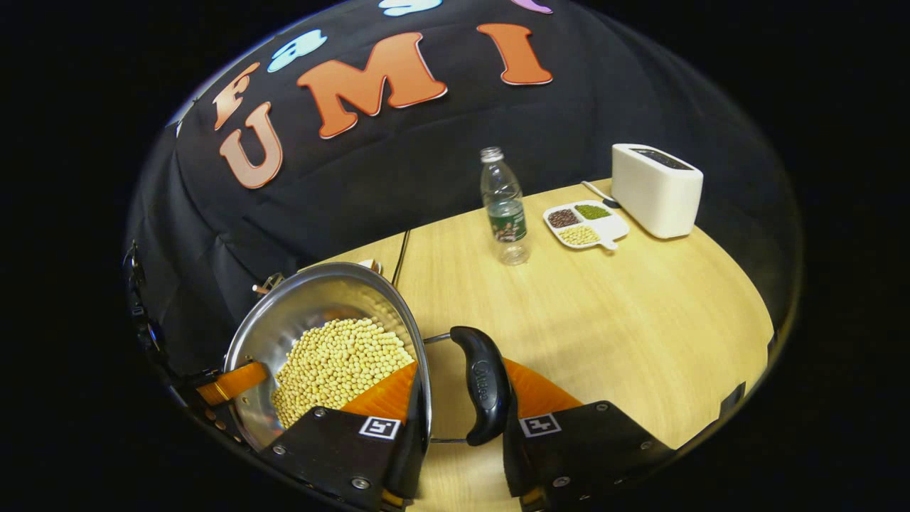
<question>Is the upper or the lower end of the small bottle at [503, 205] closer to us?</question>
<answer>upper</answer>
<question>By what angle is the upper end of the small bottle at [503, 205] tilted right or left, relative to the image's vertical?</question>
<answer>left by 11°</answer>
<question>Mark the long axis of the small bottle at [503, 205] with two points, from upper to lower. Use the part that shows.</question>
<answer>[490, 147] and [514, 265]</answer>
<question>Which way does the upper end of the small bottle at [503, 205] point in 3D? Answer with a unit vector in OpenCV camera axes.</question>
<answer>x=-0.25, y=-0.81, z=-0.52</answer>
